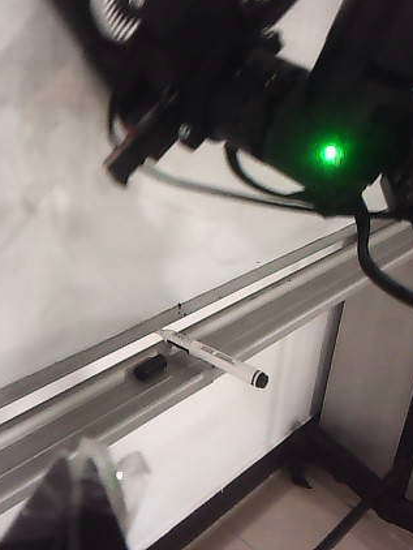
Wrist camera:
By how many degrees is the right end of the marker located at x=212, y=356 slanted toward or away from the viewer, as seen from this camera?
toward the viewer by 29°
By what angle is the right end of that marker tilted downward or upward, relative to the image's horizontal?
downward by 26°
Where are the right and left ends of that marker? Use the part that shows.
x=268, y=384 and x=158, y=330
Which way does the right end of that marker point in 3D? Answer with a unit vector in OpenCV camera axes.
[0.79, 0.30, -0.53]
